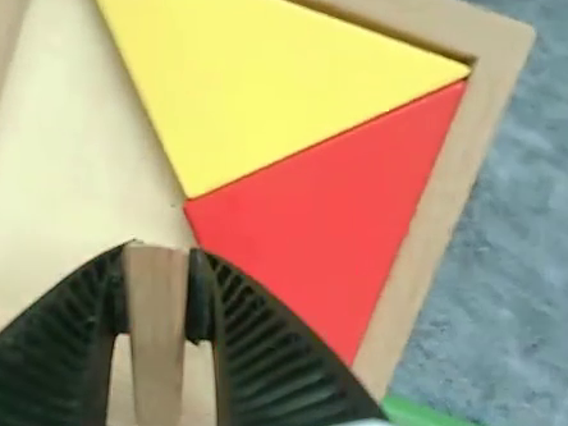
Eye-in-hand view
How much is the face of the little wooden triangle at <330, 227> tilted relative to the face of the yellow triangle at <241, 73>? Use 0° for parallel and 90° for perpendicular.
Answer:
1°
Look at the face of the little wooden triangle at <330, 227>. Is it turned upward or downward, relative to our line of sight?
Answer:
down
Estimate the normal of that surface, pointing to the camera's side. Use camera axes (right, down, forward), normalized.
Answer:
x=0.06, y=0.18, z=-0.98
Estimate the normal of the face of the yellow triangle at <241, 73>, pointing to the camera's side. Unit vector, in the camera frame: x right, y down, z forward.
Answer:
x=0.06, y=0.17, z=-0.98
